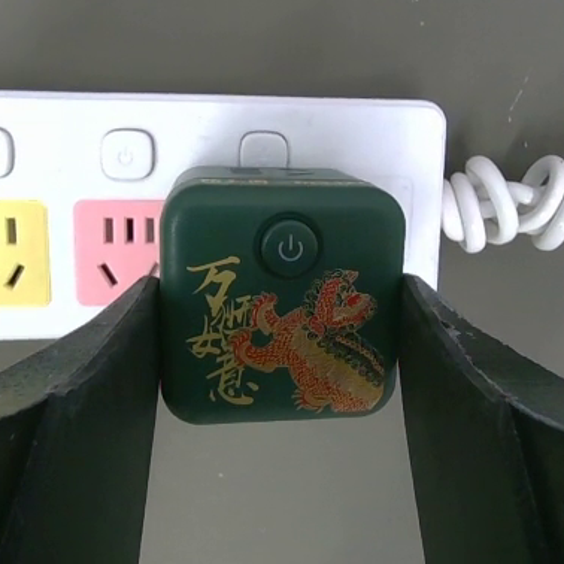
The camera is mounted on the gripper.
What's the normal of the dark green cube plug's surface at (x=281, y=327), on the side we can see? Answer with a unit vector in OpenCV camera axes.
[0.11, 0.20, -0.97]
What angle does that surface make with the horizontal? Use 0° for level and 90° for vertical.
5°
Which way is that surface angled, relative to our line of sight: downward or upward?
Down
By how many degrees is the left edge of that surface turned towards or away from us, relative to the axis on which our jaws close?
7° towards
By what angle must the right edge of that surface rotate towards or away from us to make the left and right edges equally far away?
Turn it 7° towards us
